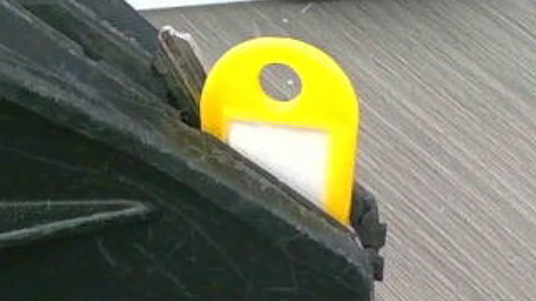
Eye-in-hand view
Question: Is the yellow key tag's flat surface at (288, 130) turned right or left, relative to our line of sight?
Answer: left

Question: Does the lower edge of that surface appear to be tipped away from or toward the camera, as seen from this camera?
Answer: away from the camera

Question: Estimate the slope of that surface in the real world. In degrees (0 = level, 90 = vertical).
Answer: 68°

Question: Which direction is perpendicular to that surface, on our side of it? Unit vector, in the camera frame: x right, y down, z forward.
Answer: x=-0.17, y=0.45, z=-0.88

